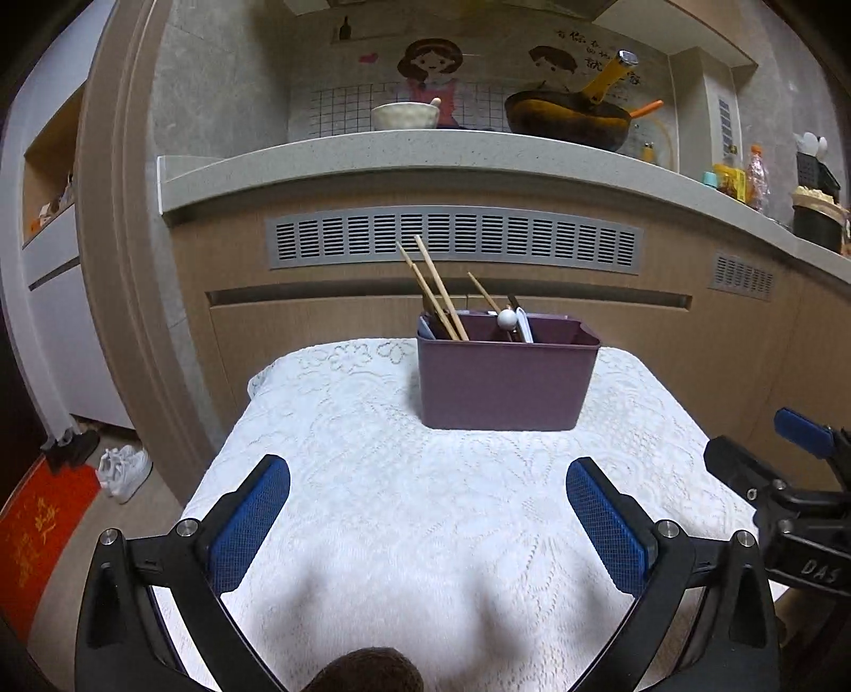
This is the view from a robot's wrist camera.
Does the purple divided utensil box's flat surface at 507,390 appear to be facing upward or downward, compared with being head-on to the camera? Down.
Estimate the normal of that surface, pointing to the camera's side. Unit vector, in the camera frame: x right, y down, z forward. (-0.09, 0.42, -0.90)
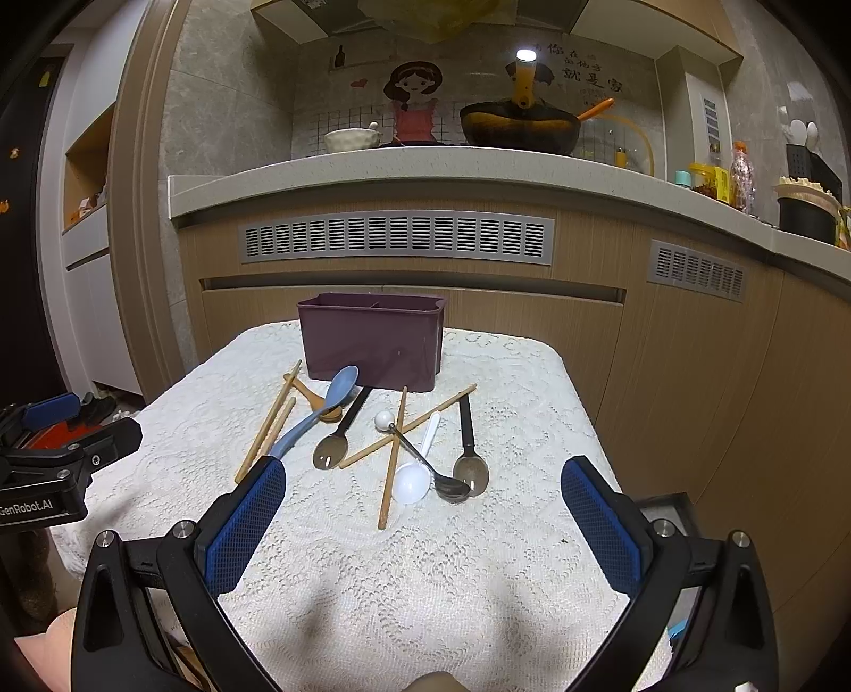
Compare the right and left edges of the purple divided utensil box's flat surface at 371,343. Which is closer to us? Right.
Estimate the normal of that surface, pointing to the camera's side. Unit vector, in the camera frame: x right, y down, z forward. (-0.20, 0.36, -0.91)
